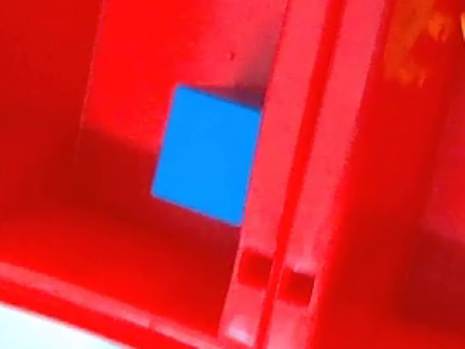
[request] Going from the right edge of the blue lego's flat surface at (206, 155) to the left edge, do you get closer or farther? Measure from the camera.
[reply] Farther.
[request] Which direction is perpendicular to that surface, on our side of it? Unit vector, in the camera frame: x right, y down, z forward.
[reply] (-0.50, 0.08, -0.86)
